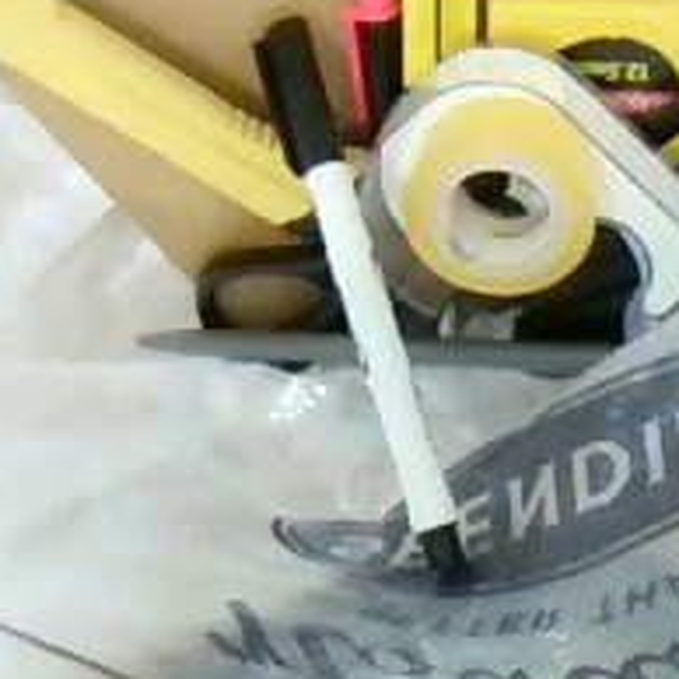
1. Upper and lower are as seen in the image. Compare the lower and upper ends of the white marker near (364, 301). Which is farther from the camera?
upper
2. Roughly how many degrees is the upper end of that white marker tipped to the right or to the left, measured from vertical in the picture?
left by 18 degrees
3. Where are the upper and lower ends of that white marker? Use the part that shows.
(278, 23) and (456, 576)
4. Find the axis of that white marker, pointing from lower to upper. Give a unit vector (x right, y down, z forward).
(-0.30, -0.92, 0.25)
